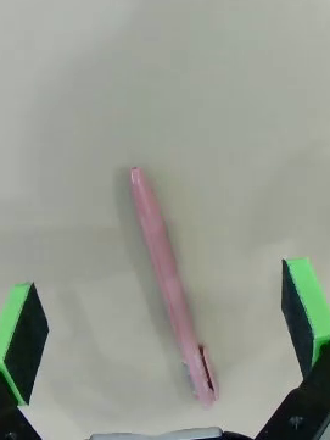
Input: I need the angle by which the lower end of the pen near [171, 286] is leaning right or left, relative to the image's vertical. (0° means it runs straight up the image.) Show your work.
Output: Ends: lower [210, 405]; upper [134, 167]
Result: Right by 18 degrees.
